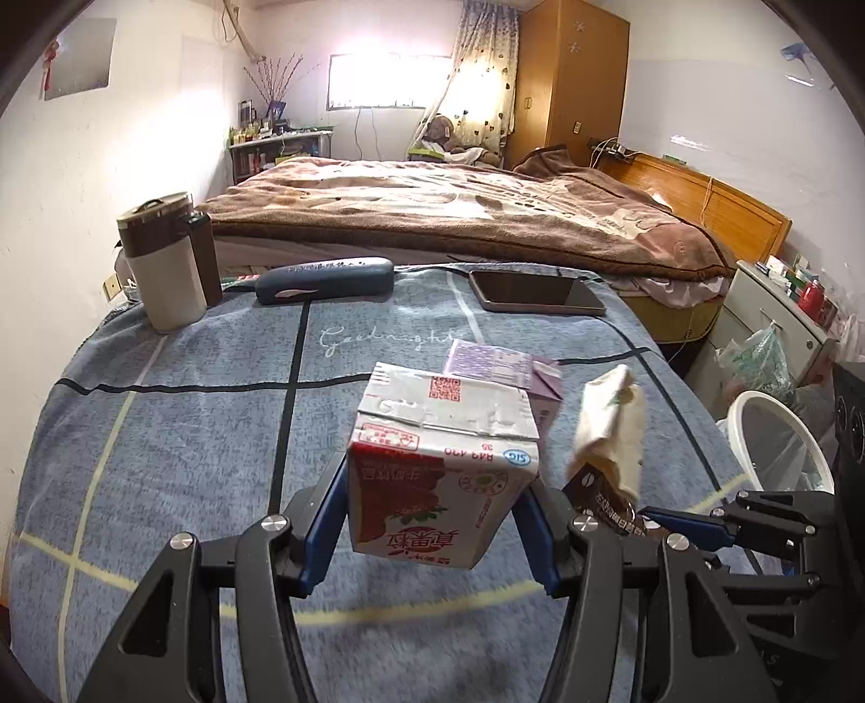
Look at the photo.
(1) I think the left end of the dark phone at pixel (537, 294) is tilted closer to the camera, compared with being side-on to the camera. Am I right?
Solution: yes
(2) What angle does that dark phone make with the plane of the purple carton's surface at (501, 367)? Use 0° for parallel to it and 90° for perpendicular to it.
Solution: 1 degree
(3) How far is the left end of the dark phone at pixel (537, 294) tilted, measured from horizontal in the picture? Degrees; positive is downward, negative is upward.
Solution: -5
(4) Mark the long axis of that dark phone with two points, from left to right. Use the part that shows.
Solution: (468, 289) and (606, 302)
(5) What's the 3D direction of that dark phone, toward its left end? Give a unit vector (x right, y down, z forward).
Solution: (-0.99, -0.01, -0.13)
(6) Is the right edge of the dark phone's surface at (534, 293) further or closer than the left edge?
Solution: further
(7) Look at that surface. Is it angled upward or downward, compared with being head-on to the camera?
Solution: up
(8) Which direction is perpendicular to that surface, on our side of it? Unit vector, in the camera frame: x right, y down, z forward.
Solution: (0.09, -0.75, -0.66)
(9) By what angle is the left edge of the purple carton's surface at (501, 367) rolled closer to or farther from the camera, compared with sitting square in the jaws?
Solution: closer by 3 degrees
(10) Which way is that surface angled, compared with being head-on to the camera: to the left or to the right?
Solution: right
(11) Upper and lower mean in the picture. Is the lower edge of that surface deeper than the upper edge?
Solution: no
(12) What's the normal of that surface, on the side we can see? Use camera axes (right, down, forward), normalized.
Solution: (0.08, -0.75, -0.66)
